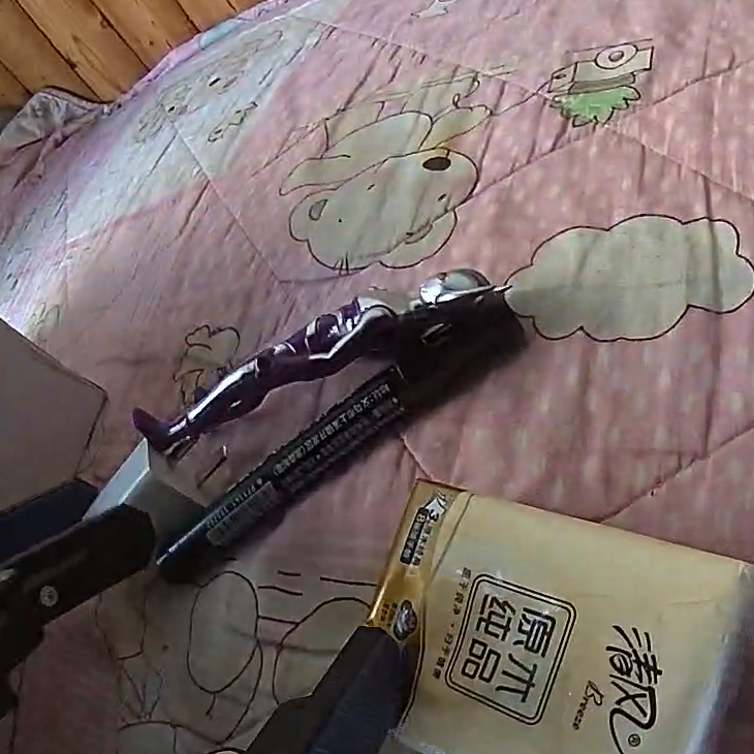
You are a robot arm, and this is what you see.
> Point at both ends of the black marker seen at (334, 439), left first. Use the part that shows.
(166, 579) and (513, 310)
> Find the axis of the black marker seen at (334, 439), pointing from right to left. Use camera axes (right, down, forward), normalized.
(-0.79, 0.57, 0.21)
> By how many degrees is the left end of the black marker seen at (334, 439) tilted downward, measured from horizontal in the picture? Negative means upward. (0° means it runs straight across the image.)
38
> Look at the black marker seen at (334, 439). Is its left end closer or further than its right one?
further
